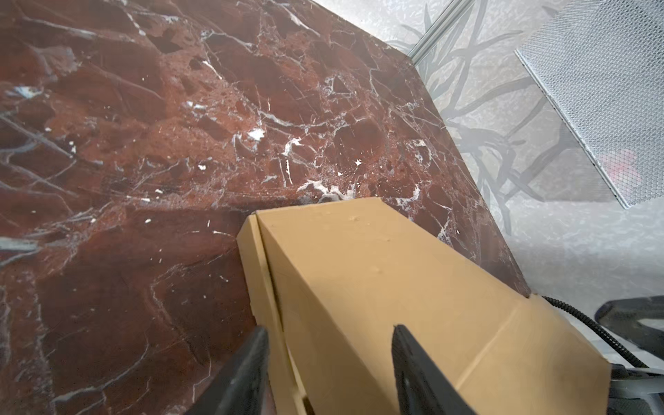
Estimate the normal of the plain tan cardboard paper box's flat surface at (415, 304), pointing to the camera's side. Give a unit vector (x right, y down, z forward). [0.23, -0.86, -0.46]
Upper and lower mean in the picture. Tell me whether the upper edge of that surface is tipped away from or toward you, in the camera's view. Away from me
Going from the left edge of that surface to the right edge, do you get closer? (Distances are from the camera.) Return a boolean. False
